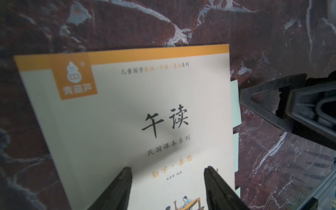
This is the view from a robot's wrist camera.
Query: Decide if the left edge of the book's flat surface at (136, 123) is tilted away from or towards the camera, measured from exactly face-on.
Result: towards the camera
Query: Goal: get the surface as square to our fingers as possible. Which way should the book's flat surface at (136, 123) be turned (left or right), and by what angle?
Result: turn it 24° left
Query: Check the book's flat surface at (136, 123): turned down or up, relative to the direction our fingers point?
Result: up
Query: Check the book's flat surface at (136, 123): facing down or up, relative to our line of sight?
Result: down
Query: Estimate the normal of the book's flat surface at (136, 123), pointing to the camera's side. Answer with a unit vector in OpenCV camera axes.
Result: [0.39, 0.14, -0.91]
